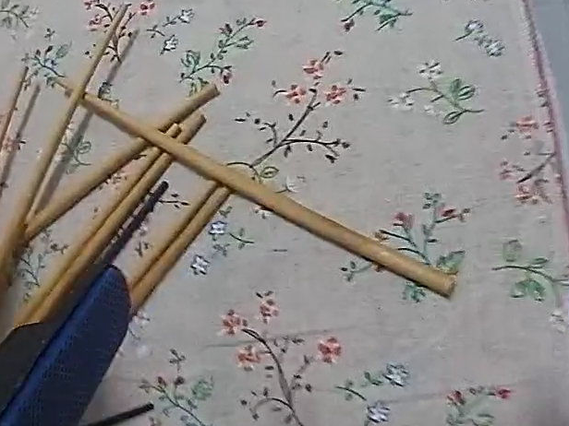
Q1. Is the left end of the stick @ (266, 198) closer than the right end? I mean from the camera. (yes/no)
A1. no

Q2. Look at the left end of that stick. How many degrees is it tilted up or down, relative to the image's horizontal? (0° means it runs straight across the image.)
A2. up by 27 deg

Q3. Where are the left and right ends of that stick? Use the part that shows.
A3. (84, 97) and (453, 289)

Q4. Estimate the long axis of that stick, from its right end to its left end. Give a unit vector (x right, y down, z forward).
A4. x=-0.83, y=-0.43, z=0.35

